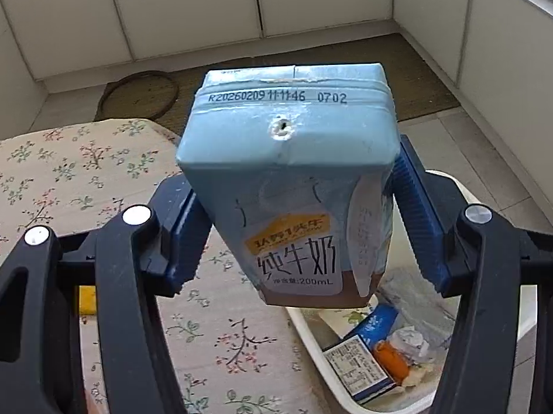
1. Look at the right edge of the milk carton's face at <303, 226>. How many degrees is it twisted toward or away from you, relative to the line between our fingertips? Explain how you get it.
Normal (right, down, forward): x=-0.04, y=0.85, z=-0.53
Line between the fingertips: x=1.00, y=0.02, z=-0.08
Result: away by 1 degree
